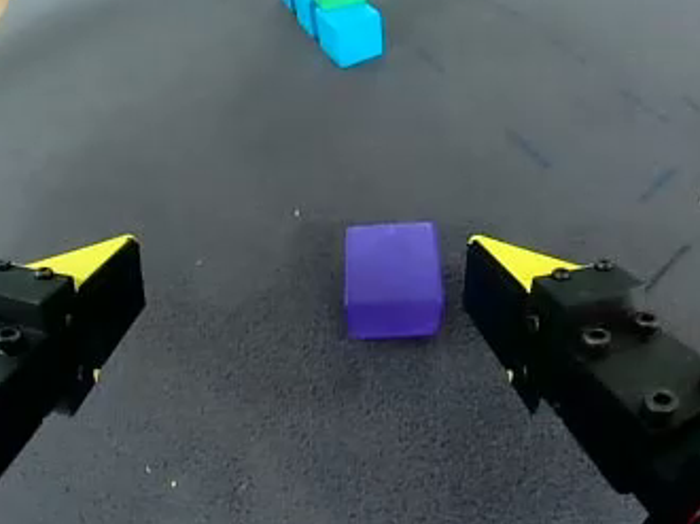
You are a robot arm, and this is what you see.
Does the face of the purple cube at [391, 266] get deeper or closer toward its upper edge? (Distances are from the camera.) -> Deeper
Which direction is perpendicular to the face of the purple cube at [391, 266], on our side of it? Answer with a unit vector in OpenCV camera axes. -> x=-0.08, y=-0.47, z=-0.88
